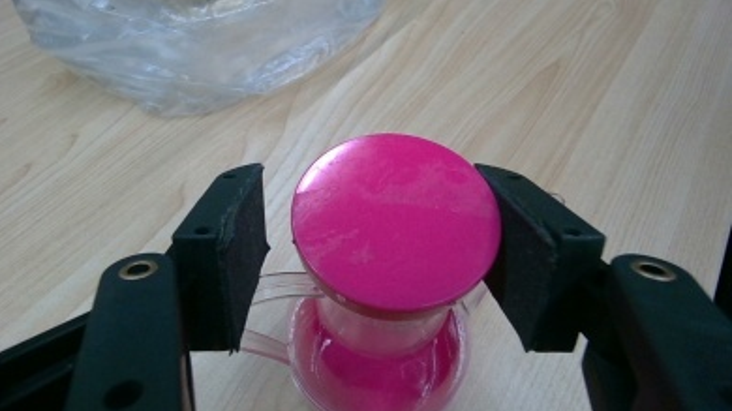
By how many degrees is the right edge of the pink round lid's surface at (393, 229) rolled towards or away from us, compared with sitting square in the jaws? 0 deg.
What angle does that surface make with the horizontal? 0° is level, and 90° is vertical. 5 deg.
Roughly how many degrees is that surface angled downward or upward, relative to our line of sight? Upward by 28 deg.
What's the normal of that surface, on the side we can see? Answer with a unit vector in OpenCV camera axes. (0.07, -0.52, -0.85)
